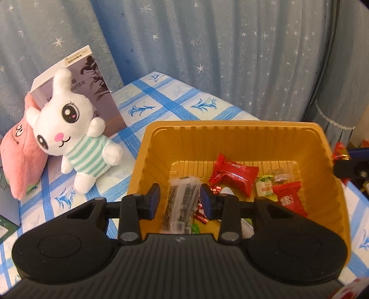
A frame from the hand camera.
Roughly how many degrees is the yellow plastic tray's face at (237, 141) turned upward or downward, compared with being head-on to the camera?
Down by 36 degrees

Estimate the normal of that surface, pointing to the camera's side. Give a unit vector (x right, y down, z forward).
x=-0.13, y=0.62, z=-0.77

